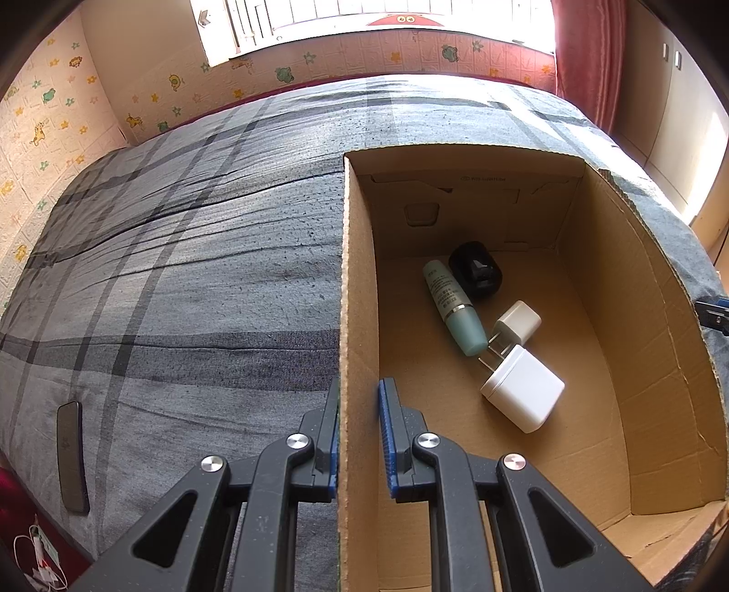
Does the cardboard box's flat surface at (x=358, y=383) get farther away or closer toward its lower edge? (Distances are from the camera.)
Closer

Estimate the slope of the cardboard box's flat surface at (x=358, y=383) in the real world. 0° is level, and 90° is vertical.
77°

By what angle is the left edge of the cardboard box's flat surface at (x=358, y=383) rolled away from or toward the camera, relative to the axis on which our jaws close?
Toward the camera by 70°

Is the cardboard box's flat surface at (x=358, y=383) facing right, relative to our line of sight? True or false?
True

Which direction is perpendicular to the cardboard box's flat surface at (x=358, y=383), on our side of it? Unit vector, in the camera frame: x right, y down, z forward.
x=0.95, y=-0.19, z=-0.24

